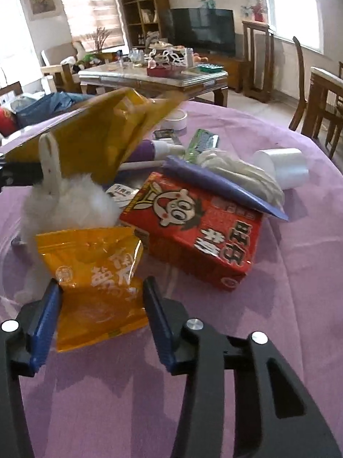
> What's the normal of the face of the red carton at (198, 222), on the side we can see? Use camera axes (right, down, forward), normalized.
[0.09, -0.61, -0.79]
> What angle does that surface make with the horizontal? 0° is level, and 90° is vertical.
3°.
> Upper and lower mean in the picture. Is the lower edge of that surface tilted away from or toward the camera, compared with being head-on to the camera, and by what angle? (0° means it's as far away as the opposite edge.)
Toward the camera by 40°.
